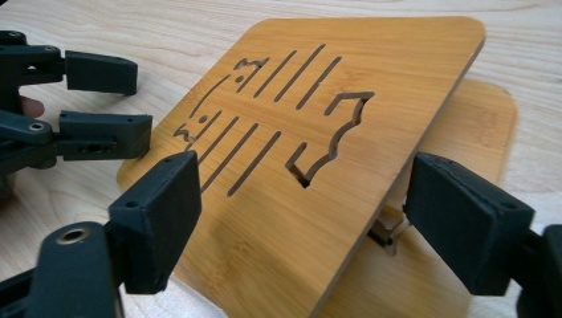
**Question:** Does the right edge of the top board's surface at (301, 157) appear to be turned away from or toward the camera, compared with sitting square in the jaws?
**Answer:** Toward the camera.

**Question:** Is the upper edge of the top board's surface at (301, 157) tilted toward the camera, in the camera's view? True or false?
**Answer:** False.

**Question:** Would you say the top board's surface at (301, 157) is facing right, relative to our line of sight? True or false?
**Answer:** False.

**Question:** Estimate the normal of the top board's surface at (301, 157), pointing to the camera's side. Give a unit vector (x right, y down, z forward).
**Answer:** x=-0.41, y=-0.54, z=-0.73

